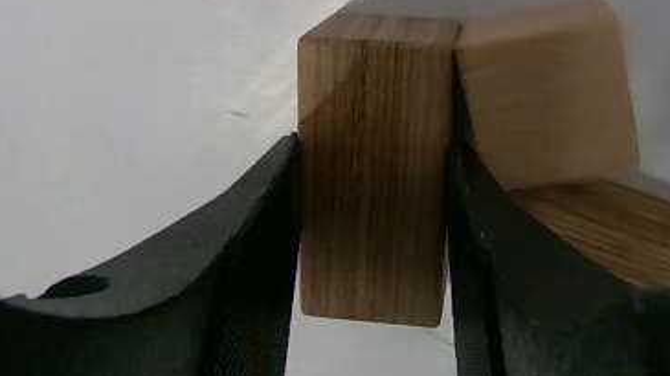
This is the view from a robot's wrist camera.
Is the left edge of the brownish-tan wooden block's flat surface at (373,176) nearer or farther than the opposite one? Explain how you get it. Normal (right, down, forward): x=-0.20, y=0.38, z=-0.90
Result: Farther.
